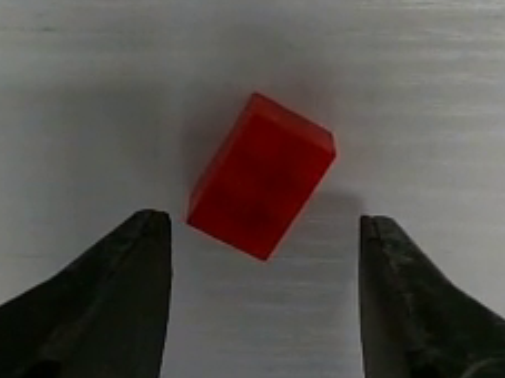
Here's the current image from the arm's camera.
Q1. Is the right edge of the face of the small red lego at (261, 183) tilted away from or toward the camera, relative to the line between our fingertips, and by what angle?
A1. 5 degrees away

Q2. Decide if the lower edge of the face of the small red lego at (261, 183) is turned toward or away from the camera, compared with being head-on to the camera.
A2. Away

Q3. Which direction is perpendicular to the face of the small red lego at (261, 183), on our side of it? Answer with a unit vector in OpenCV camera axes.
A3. (0.04, 0.41, -0.91)

